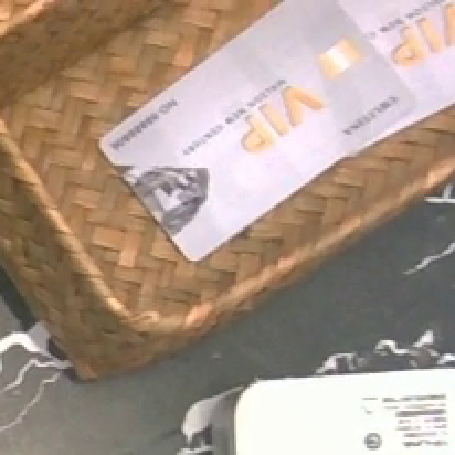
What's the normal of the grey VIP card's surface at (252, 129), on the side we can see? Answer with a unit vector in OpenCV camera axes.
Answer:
(0.30, -0.27, -0.92)
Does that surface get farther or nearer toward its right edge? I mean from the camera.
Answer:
Farther.
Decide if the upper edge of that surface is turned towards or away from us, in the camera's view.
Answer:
Away.
